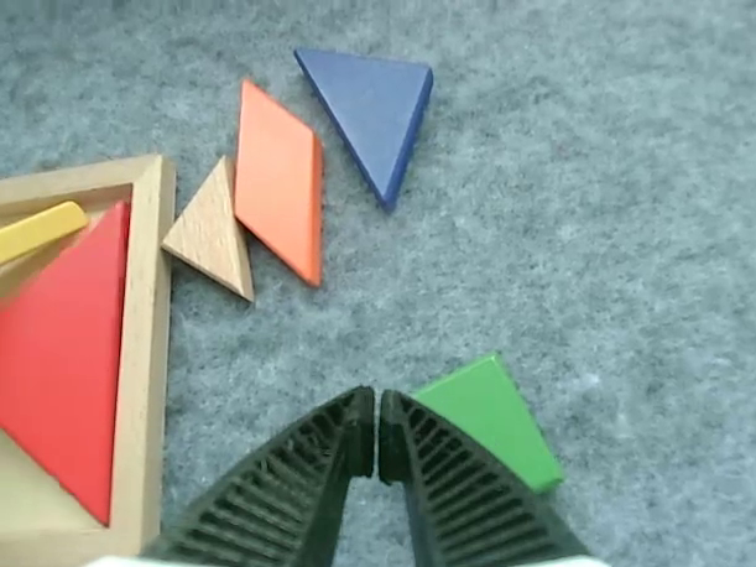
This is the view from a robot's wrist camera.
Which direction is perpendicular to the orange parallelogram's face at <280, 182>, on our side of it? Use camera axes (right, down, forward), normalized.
x=-0.20, y=-0.32, z=-0.93

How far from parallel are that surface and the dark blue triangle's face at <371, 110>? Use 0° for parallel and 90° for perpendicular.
0 deg

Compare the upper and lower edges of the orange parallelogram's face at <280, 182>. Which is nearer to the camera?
The lower edge

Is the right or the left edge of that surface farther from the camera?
The left edge

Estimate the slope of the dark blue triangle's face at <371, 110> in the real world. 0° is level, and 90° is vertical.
1 deg

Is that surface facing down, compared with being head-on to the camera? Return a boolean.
False

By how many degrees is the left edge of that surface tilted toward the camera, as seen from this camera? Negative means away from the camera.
-14

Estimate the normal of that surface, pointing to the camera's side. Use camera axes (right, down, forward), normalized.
x=-0.19, y=-0.31, z=-0.93

